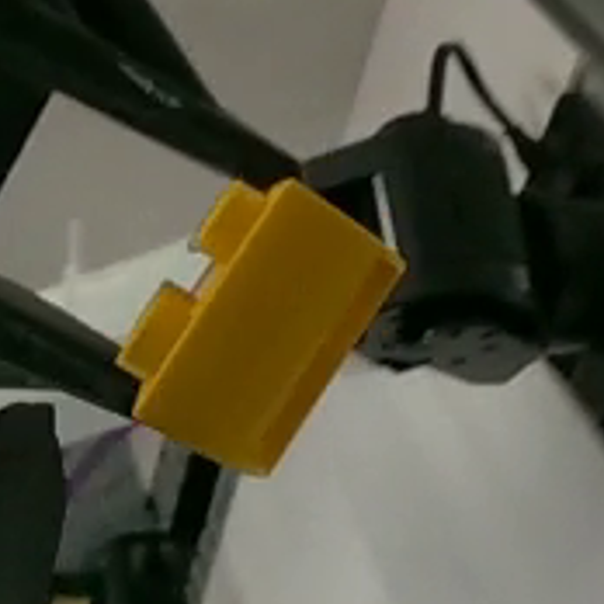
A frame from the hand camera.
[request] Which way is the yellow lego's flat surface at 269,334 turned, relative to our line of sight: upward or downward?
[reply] down
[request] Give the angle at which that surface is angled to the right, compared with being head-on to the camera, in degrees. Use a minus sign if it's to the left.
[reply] 22
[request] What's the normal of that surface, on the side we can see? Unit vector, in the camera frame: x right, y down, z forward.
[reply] [0.38, 0.21, -0.90]
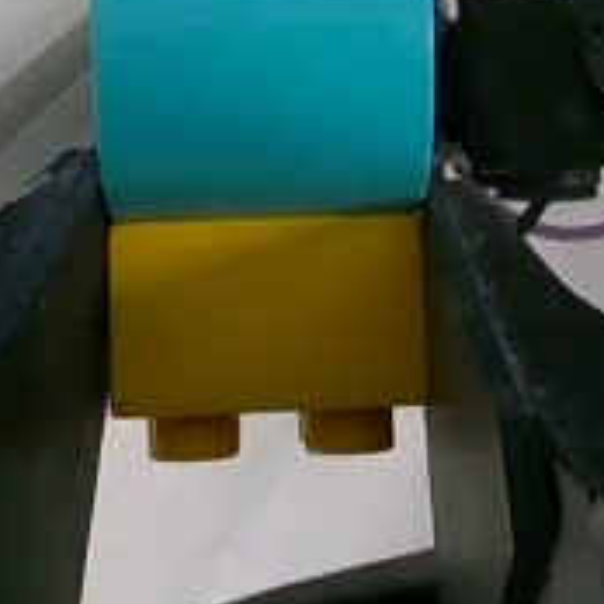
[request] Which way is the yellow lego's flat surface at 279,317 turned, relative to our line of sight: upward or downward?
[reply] down
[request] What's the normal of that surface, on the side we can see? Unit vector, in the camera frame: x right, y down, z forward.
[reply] [0.03, 0.18, -0.98]
